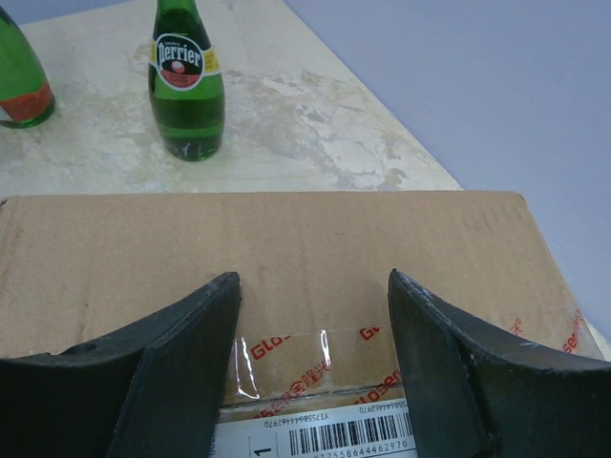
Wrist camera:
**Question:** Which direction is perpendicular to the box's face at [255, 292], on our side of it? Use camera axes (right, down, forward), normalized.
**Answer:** (0.15, -0.50, -0.85)

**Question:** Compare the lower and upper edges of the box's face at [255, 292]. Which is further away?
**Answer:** upper

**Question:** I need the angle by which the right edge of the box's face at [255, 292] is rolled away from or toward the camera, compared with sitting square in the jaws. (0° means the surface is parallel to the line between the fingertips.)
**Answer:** 10 degrees away

